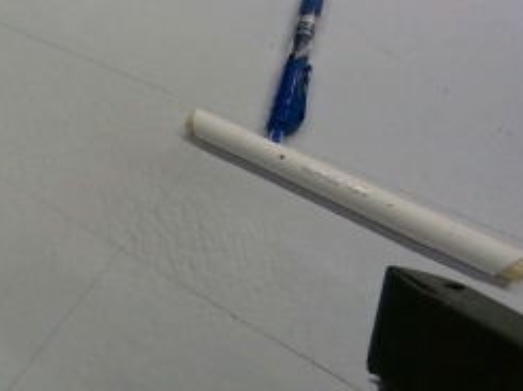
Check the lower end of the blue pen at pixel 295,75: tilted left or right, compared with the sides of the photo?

Left.

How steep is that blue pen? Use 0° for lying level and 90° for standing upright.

1°.

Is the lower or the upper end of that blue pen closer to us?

The lower end.

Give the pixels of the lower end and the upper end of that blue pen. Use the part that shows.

281,142 and 311,0

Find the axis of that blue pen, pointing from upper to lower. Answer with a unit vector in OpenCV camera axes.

(-0.16, 0.79, -0.59)

